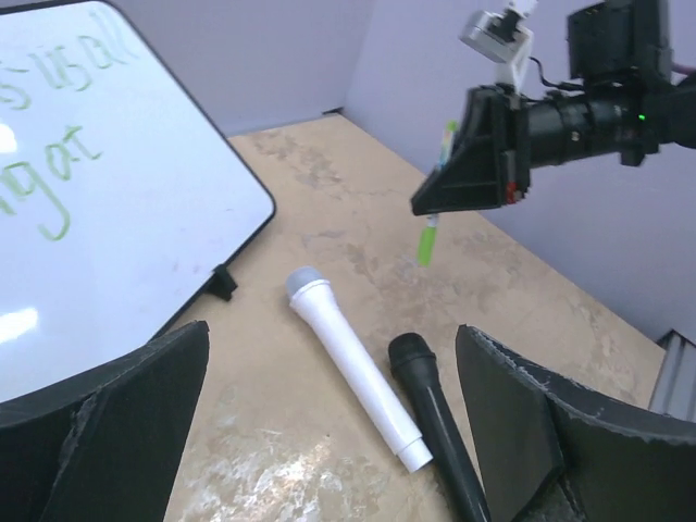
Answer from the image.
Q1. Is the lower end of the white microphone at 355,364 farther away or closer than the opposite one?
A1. Closer

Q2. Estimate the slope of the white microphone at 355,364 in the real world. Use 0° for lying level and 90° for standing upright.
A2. 5°

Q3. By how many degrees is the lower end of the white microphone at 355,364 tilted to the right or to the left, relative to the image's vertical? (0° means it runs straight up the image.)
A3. 32° to the right

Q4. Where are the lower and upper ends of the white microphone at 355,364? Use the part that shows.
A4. 421,467 and 295,270

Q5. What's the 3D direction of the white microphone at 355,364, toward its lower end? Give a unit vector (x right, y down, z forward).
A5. (0.52, 0.74, -0.43)

